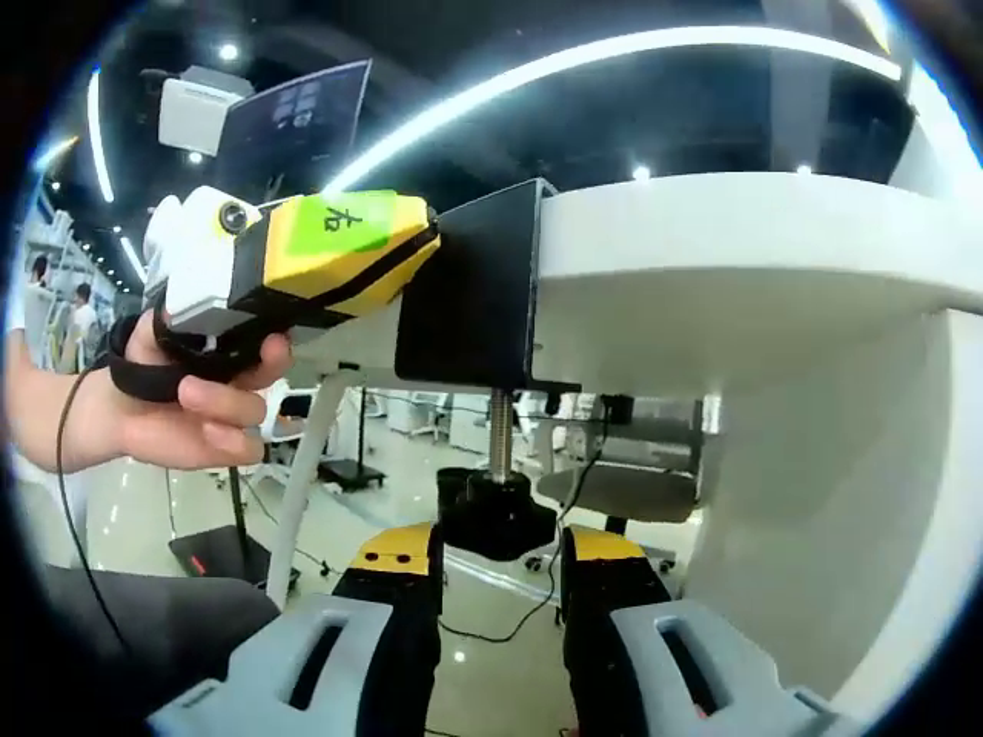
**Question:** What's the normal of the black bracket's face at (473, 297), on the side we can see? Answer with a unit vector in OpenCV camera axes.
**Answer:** (-0.60, -0.08, -0.79)

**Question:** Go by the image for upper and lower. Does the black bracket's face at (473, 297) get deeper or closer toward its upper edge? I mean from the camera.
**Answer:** Deeper.

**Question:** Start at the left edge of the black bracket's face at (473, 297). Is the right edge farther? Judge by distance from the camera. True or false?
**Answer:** False.

